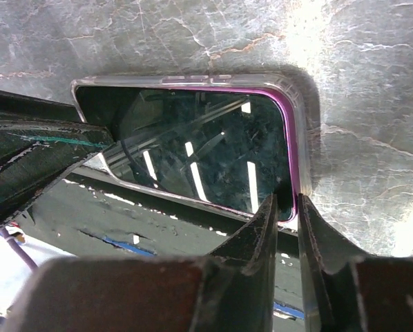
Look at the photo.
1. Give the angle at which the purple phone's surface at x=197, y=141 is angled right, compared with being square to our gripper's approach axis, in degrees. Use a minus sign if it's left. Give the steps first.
Normal (right, down, forward): [-0.60, 0.49, -0.63]
Fingers: [0.17, -0.77, 0.61]
Result: -25
